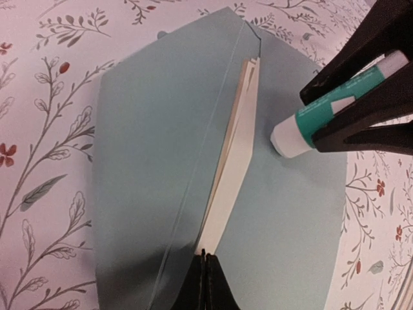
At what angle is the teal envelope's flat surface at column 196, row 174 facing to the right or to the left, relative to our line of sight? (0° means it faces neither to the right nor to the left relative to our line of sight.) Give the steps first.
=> Normal (right, down, forward): x=0.32, y=-0.26, z=-0.91
Result: to the right by 16 degrees
